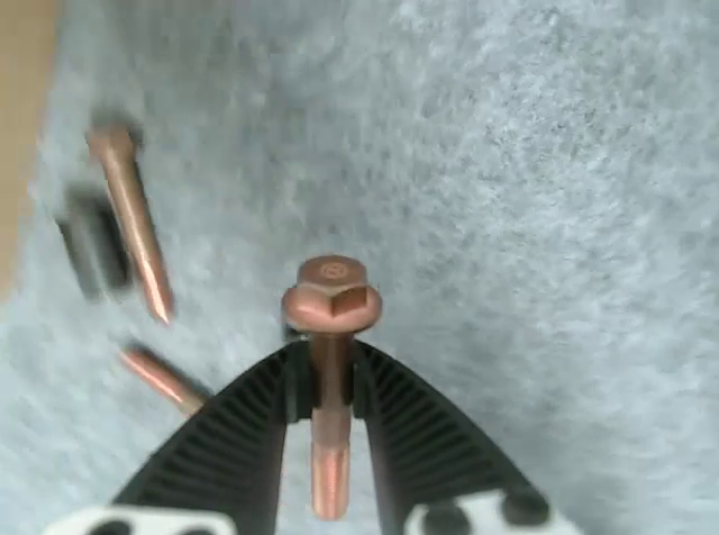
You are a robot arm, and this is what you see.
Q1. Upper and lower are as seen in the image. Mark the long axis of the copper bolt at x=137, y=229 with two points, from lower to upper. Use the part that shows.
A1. x=167, y=323 and x=105, y=127

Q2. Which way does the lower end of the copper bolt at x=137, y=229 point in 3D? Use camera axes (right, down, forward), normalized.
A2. [0.14, 0.92, 0.37]

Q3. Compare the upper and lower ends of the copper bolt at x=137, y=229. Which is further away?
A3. Lower.

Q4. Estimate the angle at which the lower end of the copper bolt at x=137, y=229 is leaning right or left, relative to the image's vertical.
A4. Right by 18 degrees.

